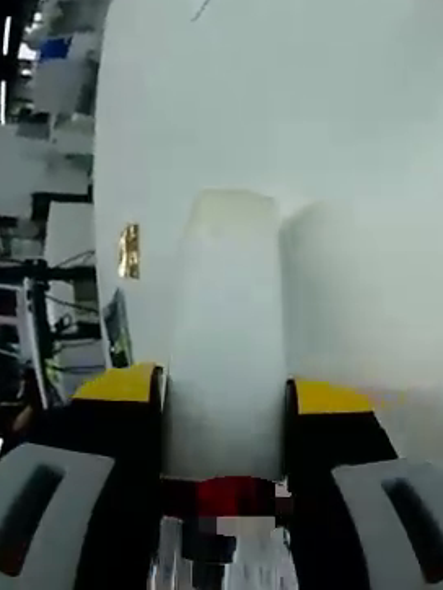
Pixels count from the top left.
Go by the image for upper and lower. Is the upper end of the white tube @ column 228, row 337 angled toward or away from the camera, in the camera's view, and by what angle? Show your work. Ends: upper column 233, row 191; lower column 222, row 480
Axis, lower to upper (right, down, forward): (0.05, -0.89, 0.46)
Result: 25° away from the camera
